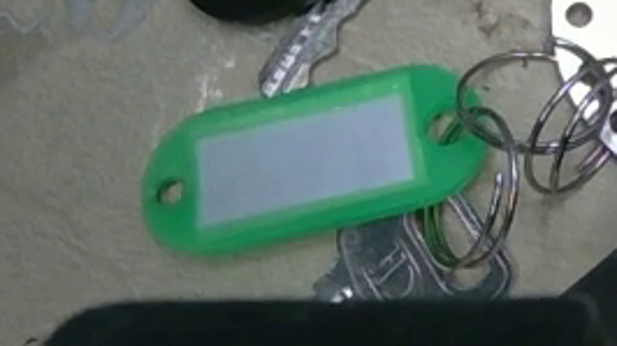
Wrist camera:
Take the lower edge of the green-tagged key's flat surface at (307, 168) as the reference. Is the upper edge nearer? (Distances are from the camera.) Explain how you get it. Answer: Normal (right, down, forward): (-0.24, -0.17, -0.96)
Result: no
